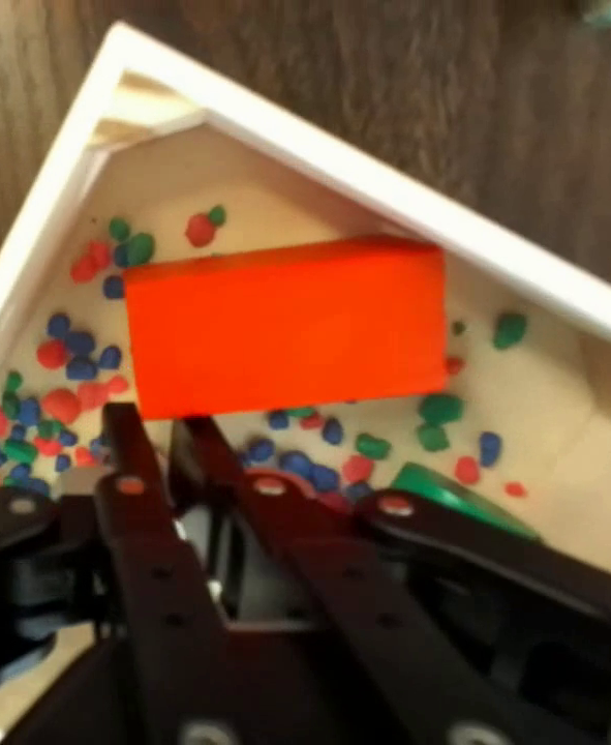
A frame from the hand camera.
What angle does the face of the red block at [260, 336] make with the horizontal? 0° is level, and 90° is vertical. 5 degrees.
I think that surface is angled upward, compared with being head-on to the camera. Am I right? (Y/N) N
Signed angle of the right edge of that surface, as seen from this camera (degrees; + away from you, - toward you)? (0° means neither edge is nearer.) 9
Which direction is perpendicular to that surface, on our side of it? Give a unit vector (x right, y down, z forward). (0.21, 0.23, -0.95)
